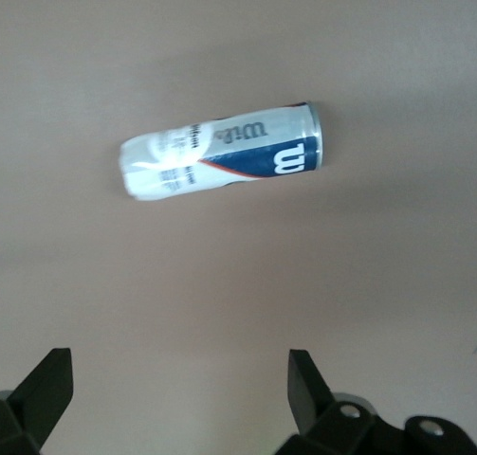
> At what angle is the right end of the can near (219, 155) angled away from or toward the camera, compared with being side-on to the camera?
Toward by 3°.
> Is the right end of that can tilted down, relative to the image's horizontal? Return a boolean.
False
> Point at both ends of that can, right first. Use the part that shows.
(321, 132) and (122, 176)
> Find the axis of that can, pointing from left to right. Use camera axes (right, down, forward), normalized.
(0.98, -0.19, -0.03)
